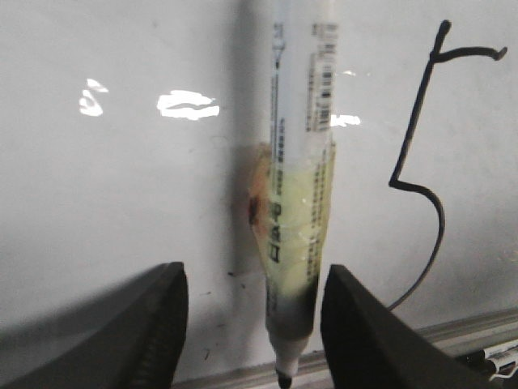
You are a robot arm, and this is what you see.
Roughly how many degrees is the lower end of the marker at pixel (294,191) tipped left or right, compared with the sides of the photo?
Left by 3°.
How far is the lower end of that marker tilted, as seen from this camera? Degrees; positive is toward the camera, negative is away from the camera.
-22
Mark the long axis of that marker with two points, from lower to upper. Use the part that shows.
(285,388) and (305,0)
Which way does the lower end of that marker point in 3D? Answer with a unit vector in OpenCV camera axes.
(-0.02, 0.95, 0.31)
